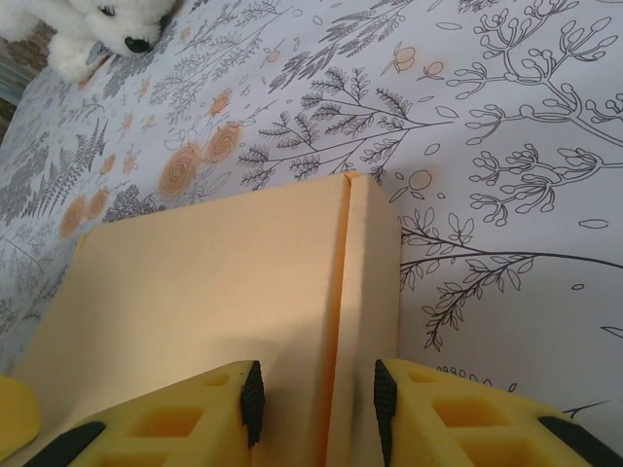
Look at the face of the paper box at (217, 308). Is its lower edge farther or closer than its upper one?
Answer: Closer.
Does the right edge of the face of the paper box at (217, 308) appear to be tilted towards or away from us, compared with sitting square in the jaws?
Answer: Towards.
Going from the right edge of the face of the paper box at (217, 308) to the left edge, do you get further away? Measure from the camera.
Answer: Yes.
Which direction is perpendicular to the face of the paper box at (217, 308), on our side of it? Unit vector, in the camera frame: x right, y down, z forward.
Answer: x=-0.50, y=-0.45, z=-0.74
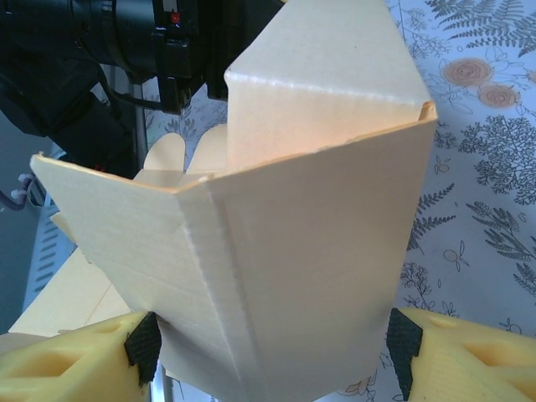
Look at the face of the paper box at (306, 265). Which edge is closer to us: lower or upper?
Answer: The upper edge.
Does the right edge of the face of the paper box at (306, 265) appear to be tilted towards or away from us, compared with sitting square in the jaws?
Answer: Away.
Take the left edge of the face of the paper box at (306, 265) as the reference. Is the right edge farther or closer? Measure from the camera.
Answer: Farther.
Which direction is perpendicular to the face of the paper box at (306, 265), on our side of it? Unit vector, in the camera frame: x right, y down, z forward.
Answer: x=0.31, y=0.55, z=-0.77
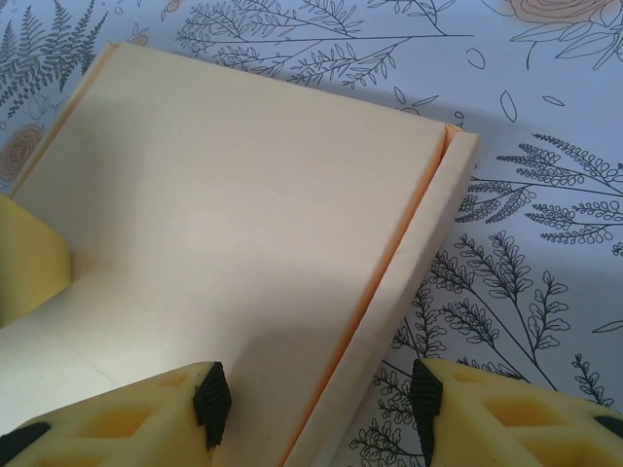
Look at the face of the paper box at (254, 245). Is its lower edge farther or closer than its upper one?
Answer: Closer.
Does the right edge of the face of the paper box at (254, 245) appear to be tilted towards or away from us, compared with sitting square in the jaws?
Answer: Towards.
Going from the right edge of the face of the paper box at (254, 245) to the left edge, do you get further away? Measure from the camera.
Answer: Yes.
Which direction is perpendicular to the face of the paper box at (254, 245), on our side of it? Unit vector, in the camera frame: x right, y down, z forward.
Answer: x=-0.27, y=-0.28, z=-0.92
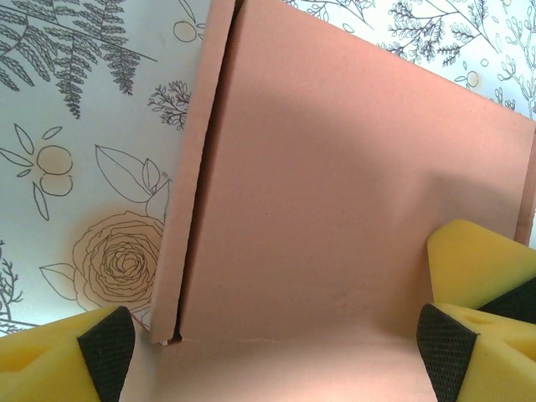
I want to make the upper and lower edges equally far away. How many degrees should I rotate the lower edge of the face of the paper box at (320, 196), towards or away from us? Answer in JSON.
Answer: {"turn": "towards", "degrees": 5}
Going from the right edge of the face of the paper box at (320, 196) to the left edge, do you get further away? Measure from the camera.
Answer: No.
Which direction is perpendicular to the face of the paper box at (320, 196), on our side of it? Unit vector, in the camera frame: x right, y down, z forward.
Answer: x=0.35, y=0.08, z=-0.93
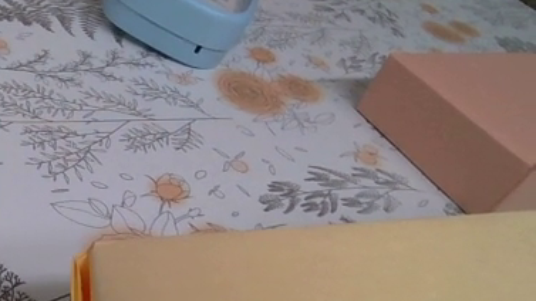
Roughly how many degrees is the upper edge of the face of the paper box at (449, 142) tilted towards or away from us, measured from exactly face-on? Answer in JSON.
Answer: {"direction": "towards", "degrees": 5}
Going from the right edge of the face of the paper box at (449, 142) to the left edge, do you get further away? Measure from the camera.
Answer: Yes.
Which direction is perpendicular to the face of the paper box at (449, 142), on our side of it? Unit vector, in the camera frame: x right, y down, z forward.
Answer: x=-0.75, y=0.08, z=-0.66
